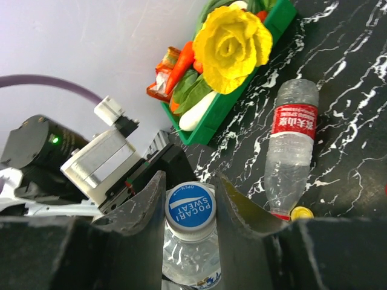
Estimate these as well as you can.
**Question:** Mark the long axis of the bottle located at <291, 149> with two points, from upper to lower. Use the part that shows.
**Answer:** <302, 79> and <279, 218>

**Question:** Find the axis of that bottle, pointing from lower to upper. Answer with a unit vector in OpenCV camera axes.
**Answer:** x=0.18, y=-0.98, z=0.06

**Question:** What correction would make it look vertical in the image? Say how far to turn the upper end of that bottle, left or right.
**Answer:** turn it left by 9 deg

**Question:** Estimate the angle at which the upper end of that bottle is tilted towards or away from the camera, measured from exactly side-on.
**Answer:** away by 6 deg

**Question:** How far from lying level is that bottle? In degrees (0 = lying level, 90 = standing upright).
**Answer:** 5 deg

